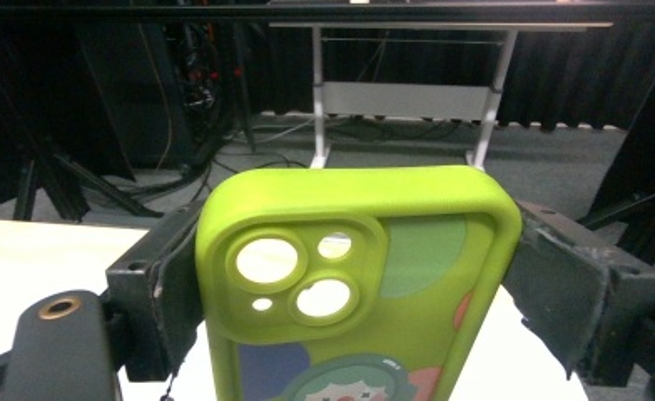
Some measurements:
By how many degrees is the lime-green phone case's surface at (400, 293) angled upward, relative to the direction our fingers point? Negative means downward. -9
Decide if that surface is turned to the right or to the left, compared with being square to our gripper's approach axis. to the right
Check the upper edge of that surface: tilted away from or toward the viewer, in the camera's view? toward the viewer
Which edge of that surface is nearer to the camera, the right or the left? the left edge
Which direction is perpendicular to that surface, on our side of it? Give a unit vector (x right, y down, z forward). (0.16, 0.45, -0.88)
